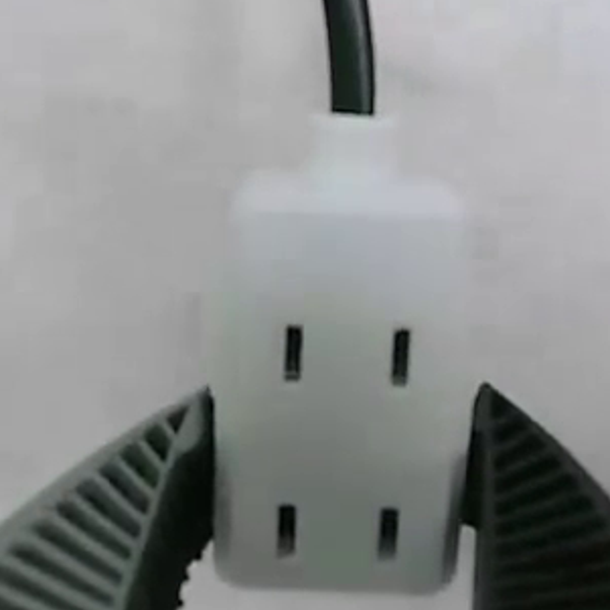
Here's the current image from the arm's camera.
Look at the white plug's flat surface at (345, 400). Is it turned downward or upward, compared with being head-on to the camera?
down
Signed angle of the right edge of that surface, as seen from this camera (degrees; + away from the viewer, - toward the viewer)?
2
